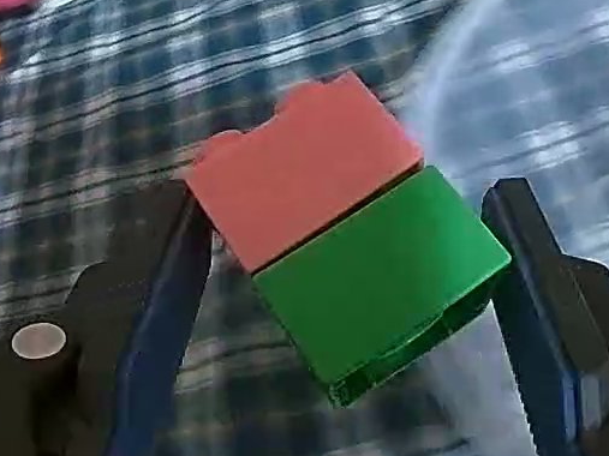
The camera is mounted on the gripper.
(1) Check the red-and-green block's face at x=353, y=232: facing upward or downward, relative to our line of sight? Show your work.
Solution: Normal (right, down, forward): x=-0.14, y=-0.35, z=-0.93
Result: Up
